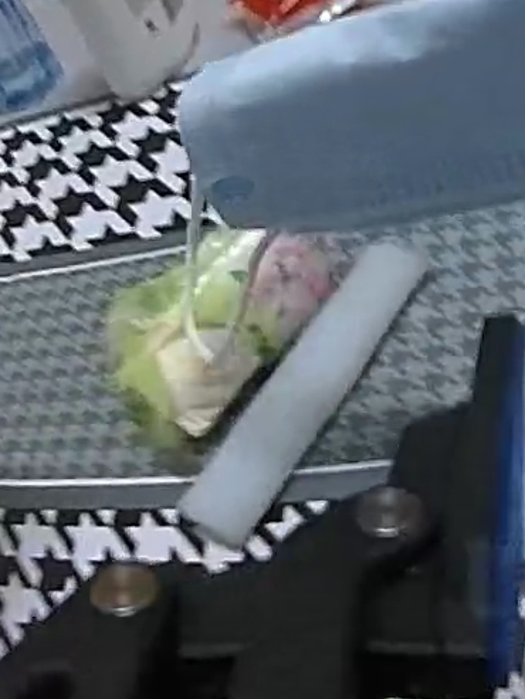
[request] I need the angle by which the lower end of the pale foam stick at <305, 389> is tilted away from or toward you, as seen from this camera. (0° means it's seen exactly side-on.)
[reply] 16 deg toward
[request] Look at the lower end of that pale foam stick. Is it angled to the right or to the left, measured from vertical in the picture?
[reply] left
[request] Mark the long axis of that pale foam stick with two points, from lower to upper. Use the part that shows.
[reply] <205, 532> and <408, 245>
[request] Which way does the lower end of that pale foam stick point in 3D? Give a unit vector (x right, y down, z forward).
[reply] (-0.58, 0.76, -0.28)
